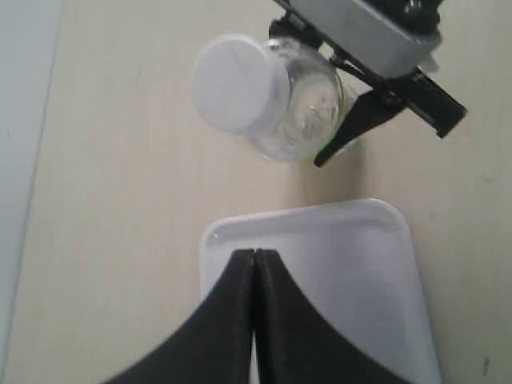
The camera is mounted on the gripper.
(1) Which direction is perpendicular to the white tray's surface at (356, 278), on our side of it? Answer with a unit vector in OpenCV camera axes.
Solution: [-0.31, -0.20, -0.93]
